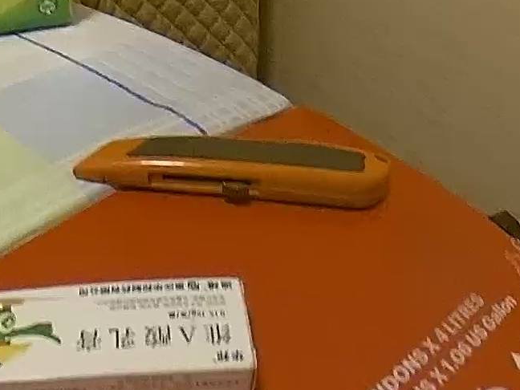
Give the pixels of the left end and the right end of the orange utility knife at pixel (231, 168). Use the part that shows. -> (74, 163) and (388, 187)
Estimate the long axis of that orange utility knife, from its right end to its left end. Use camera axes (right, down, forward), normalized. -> [-1.00, -0.08, -0.06]
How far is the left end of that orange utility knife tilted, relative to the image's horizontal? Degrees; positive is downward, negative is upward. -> -4
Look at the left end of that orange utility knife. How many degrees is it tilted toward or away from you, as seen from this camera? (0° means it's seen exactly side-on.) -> 1 deg toward me.
